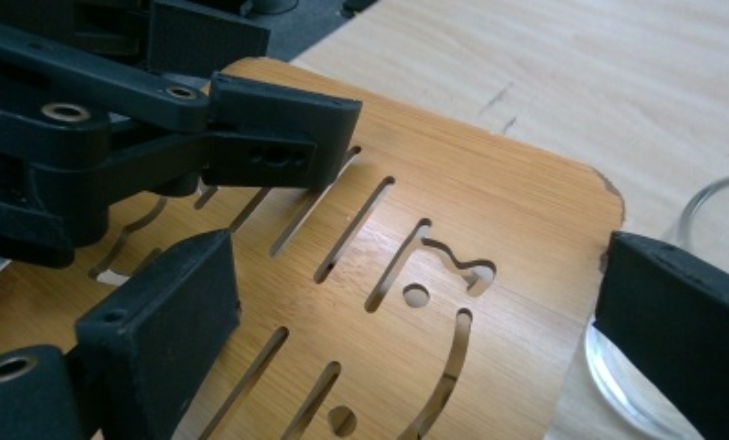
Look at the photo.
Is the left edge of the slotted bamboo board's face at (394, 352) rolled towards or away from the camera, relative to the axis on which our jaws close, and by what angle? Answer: away by 8°
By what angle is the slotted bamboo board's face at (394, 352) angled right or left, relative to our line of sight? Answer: left by 6°
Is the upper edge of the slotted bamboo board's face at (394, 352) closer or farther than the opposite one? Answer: farther
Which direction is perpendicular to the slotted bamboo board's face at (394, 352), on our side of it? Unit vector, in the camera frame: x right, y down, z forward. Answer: (-0.16, -0.45, -0.88)
